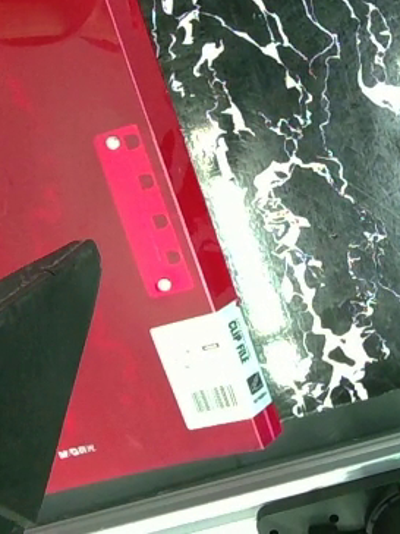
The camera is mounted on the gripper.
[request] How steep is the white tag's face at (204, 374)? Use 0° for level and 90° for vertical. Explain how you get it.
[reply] Normal (right, down, forward): [-0.21, 0.34, -0.92]
Up: [-0.13, 0.31, -0.94]
Result: 5 degrees
